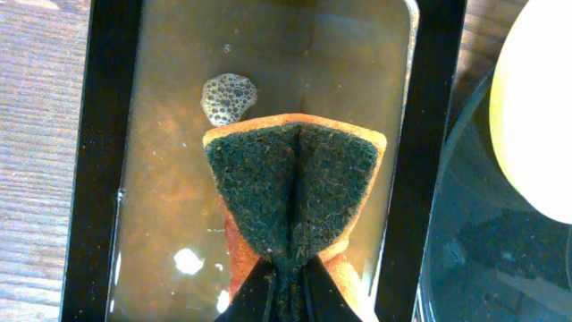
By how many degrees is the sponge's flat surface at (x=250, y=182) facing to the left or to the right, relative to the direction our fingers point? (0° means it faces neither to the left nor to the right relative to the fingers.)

3° right

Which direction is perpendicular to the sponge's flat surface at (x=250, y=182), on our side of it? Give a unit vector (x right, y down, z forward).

x=0.03, y=-0.09, z=-1.00

